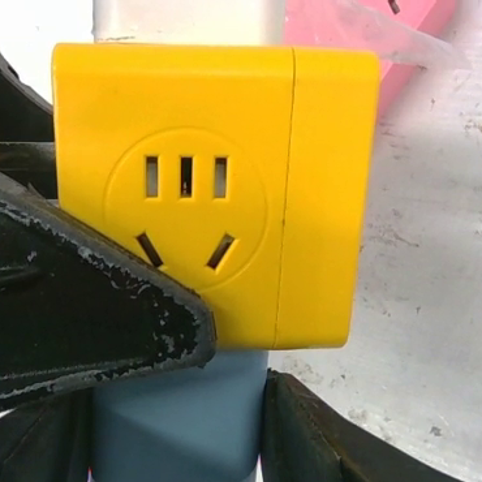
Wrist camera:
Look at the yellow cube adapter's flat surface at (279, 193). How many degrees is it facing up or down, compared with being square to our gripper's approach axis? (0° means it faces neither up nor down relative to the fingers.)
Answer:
33 degrees up
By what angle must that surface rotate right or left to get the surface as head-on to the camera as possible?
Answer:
Turn it 11 degrees left
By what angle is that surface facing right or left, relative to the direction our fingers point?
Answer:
2 degrees right
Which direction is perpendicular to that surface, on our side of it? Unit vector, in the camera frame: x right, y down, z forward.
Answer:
[0.12, 0.17, -0.98]
